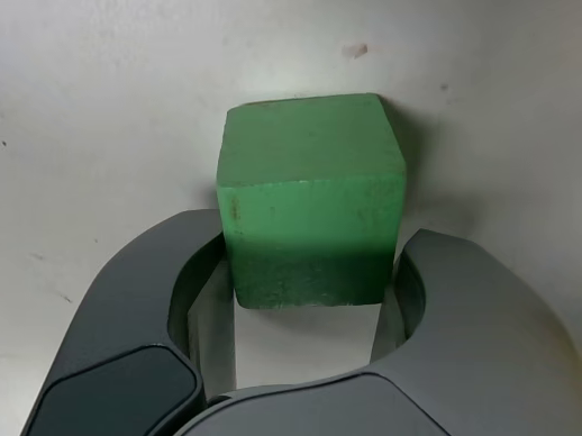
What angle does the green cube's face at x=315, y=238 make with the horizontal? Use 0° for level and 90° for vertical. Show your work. Normal (right, down, forward): x=0.03, y=0.51, z=-0.86
Up: x=-0.09, y=0.61, z=-0.78
Result: 10 degrees
